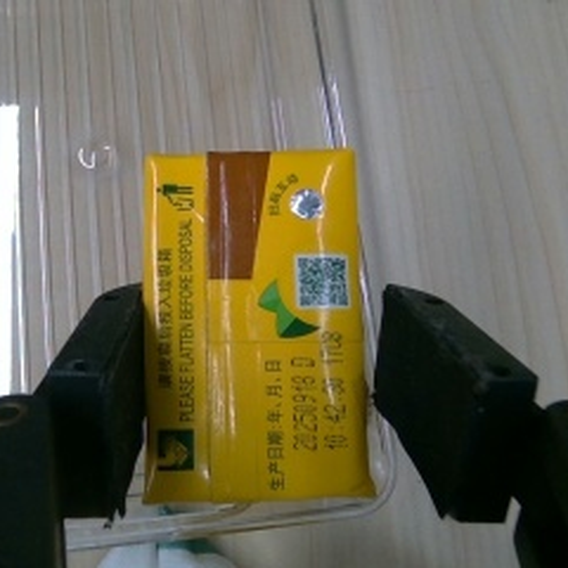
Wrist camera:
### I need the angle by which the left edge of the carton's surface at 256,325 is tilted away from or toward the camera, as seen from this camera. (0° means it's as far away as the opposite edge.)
Toward the camera by 4°

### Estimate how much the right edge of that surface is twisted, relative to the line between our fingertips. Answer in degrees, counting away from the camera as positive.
-1

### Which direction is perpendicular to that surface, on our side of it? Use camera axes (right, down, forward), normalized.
(0.12, -0.18, -0.98)

